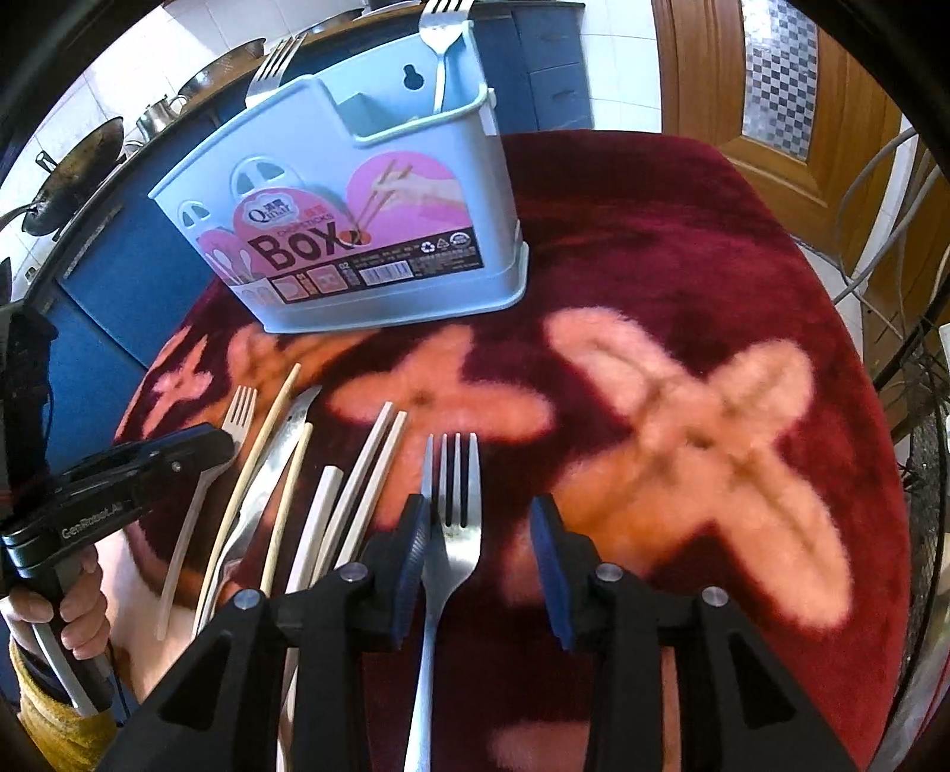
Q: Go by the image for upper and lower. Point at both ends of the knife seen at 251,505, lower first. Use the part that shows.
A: 201,631 and 318,385
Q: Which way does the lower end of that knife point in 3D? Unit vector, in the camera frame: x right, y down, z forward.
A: (-0.37, 0.80, -0.47)
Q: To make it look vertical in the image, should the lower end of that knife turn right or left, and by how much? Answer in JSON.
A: {"turn": "right", "degrees": 26}
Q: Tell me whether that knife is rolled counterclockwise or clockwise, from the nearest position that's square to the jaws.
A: Clockwise.
